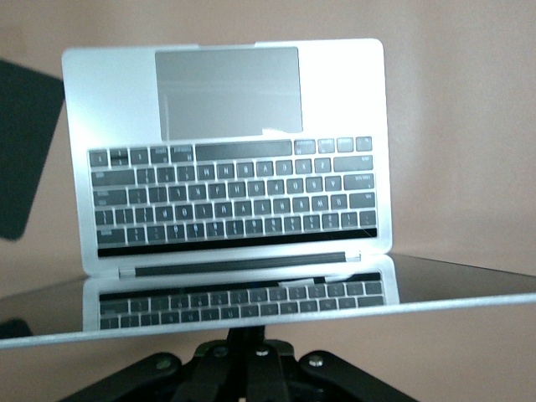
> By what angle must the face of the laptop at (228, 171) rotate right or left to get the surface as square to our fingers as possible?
turn it left by 4 degrees
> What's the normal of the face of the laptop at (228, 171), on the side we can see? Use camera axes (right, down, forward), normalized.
(0.06, 0.04, -1.00)
